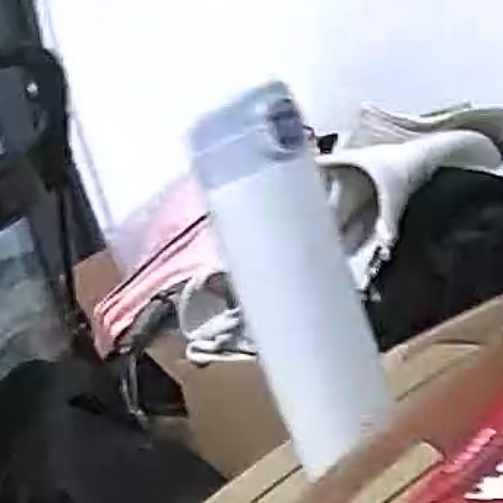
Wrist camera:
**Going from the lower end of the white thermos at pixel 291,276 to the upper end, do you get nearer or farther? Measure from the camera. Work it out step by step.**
Ends: upper 240,92; lower 354,461
Axis, lower to upper (right, down, forward): (-0.35, -0.93, -0.12)
Result: Nearer.

